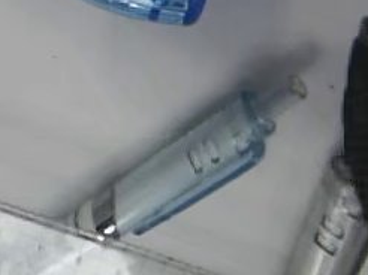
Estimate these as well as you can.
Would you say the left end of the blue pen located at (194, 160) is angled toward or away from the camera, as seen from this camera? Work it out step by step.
Ends: left (78, 244); right (302, 81)
Axis, right to left (right, down, forward): (-0.73, 0.51, 0.44)
Result: Away from the camera.
